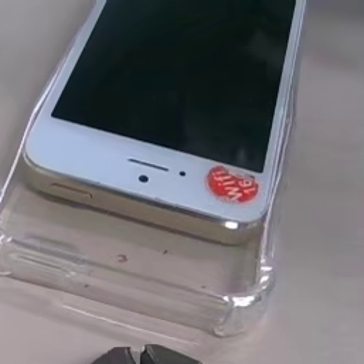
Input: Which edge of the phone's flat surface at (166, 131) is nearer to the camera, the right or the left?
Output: the left edge
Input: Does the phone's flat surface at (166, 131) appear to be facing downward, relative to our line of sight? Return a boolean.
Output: false
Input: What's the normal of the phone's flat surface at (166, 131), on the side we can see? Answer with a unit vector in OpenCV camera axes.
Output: (0.20, -0.70, -0.69)
